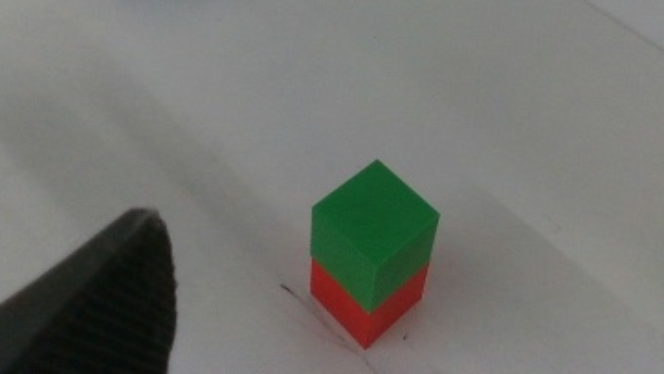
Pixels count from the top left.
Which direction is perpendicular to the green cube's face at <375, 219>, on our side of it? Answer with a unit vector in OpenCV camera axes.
x=0.07, y=-0.51, z=-0.86

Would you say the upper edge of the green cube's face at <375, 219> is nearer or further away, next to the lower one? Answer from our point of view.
Further away.

